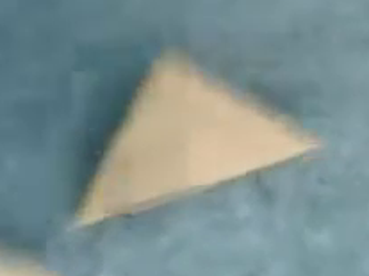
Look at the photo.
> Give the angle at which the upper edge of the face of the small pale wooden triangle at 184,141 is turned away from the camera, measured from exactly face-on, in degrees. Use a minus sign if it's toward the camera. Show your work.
Normal (right, down, forward): [0.06, 0.04, -1.00]
Result: -2
